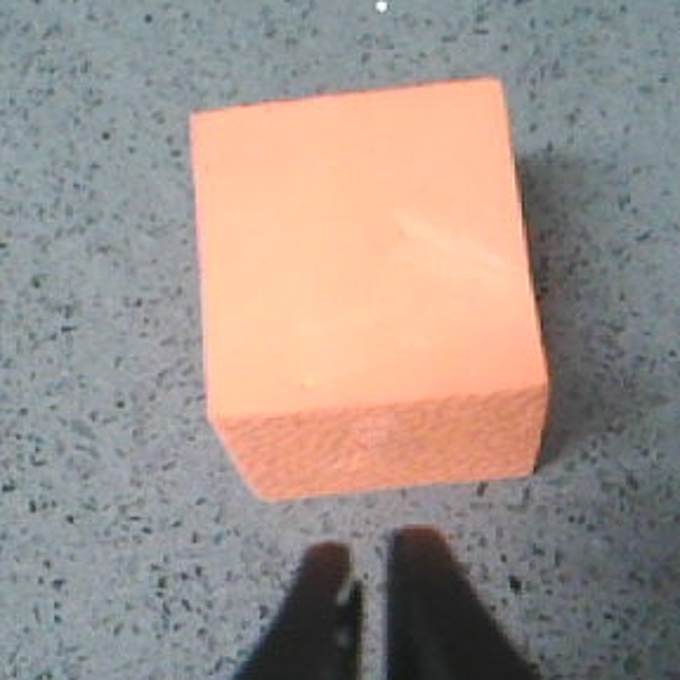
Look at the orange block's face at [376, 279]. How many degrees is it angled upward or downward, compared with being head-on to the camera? 25° up
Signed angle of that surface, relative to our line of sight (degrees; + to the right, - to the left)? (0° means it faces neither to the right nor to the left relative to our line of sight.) -3
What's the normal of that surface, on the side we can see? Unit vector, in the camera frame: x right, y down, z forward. [-0.08, -0.37, -0.92]
